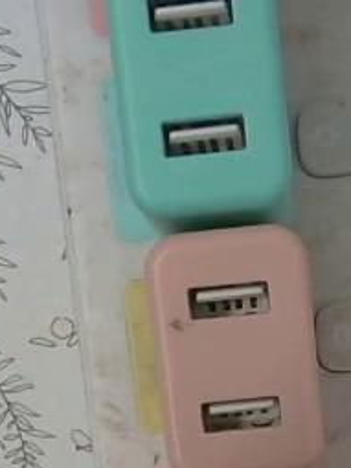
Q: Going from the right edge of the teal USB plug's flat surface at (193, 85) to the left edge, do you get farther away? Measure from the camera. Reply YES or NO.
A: YES
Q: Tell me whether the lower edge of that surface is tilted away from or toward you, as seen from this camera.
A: Toward.
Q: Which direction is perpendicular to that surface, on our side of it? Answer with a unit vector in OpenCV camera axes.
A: x=-0.20, y=-0.12, z=-0.97
